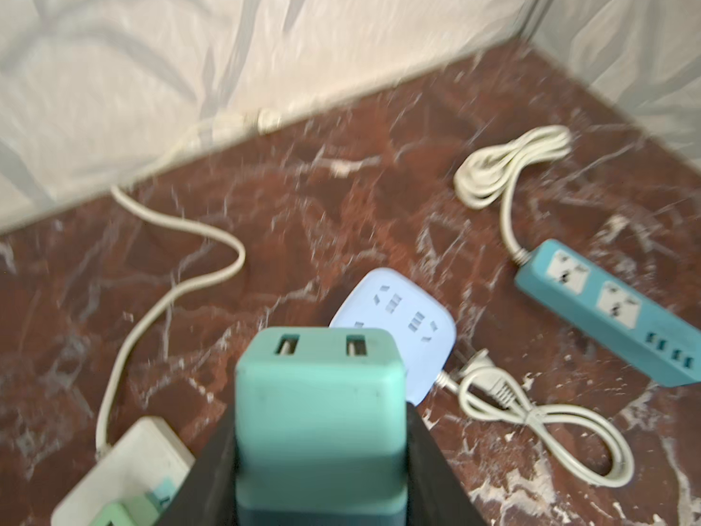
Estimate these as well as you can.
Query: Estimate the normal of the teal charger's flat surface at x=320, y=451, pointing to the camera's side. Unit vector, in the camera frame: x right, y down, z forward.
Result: [0.03, 0.13, -0.99]
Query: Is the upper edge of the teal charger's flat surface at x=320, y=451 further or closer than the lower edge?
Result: closer
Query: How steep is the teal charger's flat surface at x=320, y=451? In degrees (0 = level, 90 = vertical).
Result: 33°
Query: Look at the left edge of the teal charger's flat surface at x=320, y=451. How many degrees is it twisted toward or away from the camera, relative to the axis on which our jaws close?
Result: away from the camera by 3°
